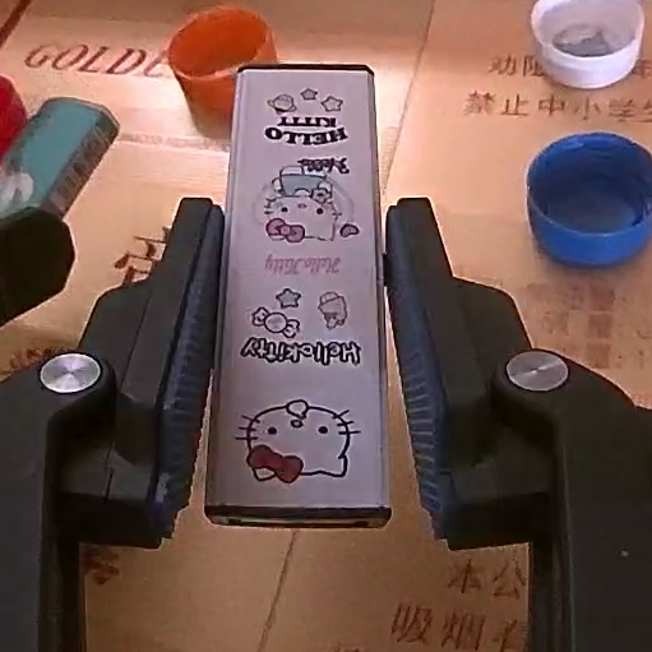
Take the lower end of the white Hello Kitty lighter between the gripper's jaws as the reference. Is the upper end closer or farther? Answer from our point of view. Farther
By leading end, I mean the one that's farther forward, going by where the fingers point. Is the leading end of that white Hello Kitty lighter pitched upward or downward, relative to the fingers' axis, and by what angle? 35° up
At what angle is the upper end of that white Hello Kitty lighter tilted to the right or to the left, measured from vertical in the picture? 3° right
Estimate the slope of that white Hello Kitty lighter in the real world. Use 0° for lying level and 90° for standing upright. 5°
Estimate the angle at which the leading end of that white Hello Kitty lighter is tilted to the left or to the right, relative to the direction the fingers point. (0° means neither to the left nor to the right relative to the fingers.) 3° right
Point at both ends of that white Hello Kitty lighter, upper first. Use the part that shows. [312, 64] and [291, 527]
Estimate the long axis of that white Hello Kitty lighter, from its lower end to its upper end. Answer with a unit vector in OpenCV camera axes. [0.03, -0.95, 0.31]
